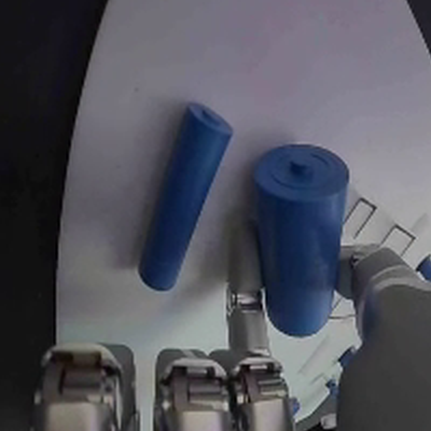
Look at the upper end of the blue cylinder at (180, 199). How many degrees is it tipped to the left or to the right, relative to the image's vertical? 18° to the right
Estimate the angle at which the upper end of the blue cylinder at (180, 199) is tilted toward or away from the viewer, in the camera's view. 29° toward the viewer
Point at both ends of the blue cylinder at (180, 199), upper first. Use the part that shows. (211, 111) and (154, 288)
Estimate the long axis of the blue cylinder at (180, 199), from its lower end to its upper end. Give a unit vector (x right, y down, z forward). x=0.39, y=-0.80, z=-0.45
